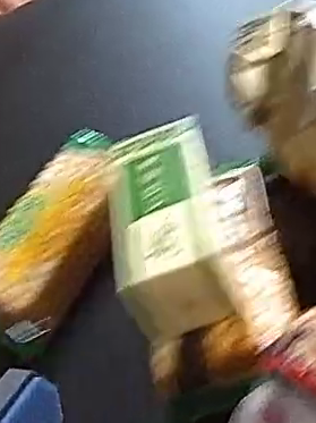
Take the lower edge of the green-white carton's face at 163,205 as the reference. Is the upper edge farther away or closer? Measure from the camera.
farther away
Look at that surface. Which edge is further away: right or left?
left
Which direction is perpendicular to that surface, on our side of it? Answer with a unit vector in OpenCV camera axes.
x=-0.37, y=-0.66, z=-0.65
